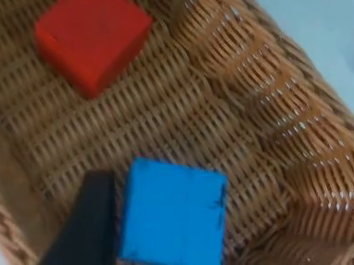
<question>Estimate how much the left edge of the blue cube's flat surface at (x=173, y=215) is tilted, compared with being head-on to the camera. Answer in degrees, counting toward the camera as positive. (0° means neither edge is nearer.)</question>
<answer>9</answer>
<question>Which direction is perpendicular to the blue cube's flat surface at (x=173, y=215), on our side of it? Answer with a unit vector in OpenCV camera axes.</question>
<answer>[0.17, -0.22, -0.96]</answer>
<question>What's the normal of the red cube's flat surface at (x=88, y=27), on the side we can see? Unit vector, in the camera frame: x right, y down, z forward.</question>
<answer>[0.16, -0.18, -0.97]</answer>
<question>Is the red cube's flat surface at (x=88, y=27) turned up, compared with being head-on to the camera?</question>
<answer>yep</answer>
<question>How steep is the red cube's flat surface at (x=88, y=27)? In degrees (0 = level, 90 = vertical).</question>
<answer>2°</answer>
